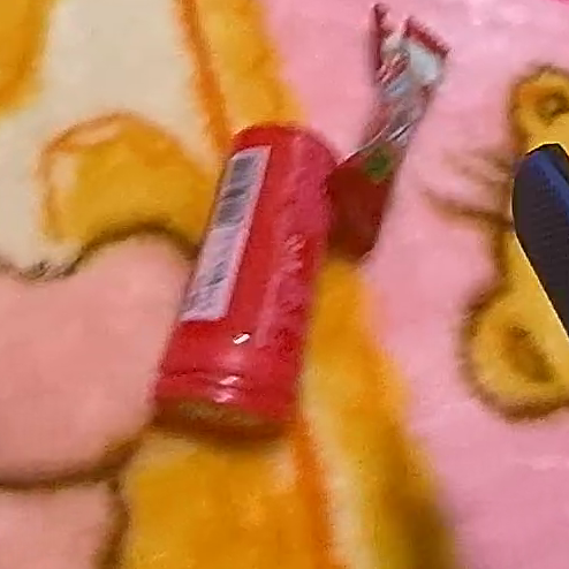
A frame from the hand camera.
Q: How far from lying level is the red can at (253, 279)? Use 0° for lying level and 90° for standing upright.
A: 1°
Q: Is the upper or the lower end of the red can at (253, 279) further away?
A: the upper end
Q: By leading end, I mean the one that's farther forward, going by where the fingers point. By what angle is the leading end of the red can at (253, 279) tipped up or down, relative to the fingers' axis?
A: up by 21°
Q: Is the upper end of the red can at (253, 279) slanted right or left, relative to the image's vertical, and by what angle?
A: right by 13°
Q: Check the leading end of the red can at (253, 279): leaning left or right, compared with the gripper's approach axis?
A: right
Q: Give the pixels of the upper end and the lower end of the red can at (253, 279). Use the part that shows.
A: (286, 123) and (217, 432)
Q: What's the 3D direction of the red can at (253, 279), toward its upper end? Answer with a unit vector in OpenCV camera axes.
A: x=0.15, y=-0.86, z=0.48
